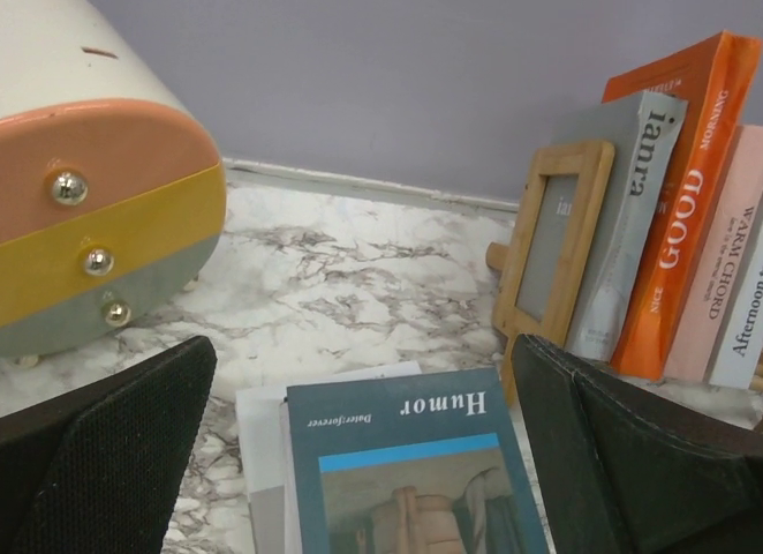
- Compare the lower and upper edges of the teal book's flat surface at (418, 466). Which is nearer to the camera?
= the lower edge
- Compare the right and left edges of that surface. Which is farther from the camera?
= the right edge
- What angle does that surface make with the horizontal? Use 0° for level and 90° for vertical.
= 2 deg
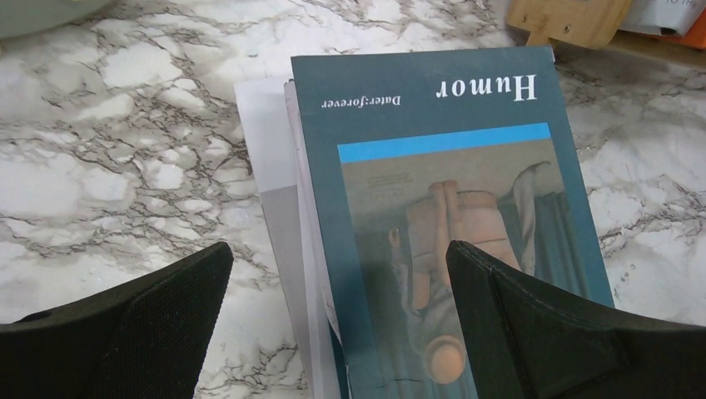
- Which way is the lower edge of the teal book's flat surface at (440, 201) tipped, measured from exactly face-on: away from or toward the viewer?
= toward the viewer
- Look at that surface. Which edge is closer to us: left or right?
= the left edge
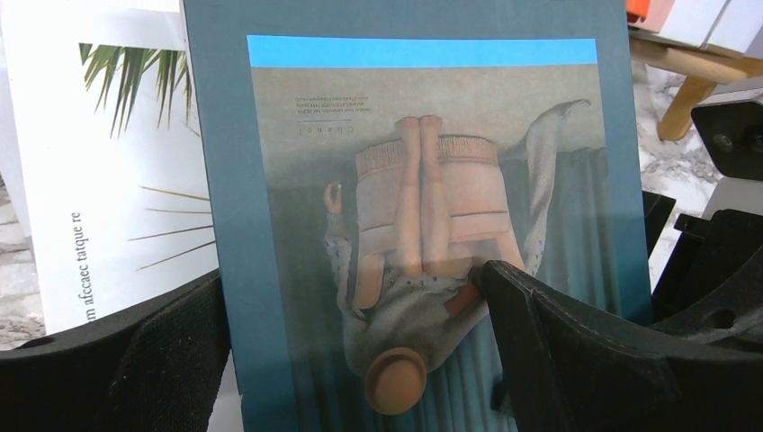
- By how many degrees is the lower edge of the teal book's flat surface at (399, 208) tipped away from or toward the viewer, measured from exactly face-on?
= 4 deg toward the viewer
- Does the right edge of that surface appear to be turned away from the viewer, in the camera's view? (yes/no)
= yes
